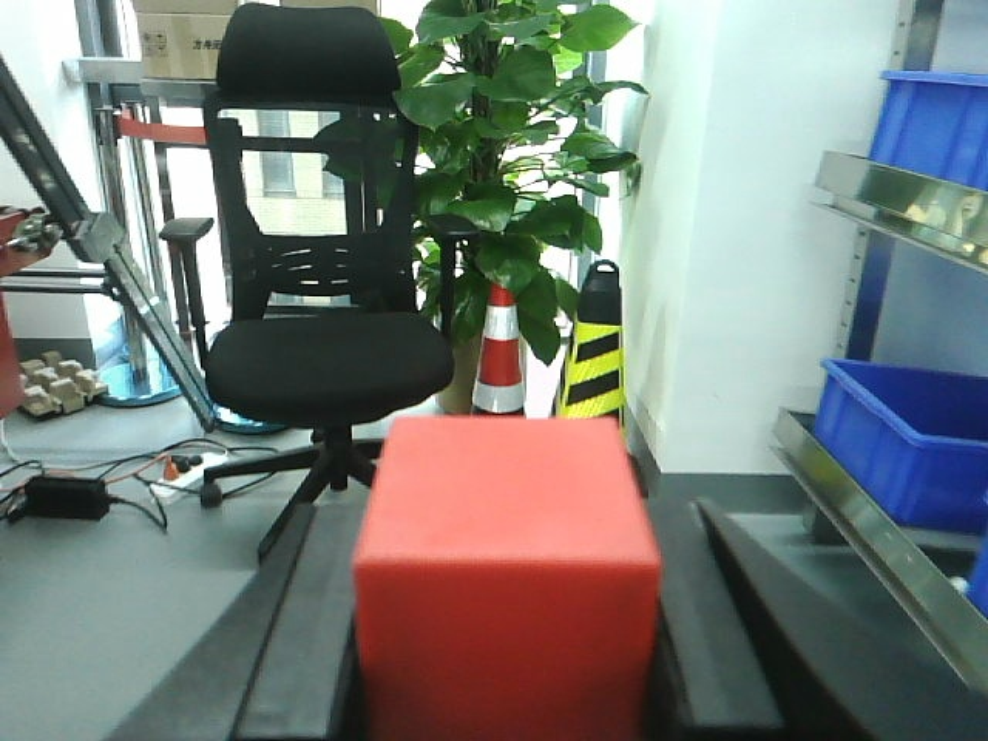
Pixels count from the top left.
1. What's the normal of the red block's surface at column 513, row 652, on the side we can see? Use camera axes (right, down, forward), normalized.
[0.01, 0.39, -0.92]
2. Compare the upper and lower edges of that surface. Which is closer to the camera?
upper
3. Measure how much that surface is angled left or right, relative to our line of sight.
right by 2°
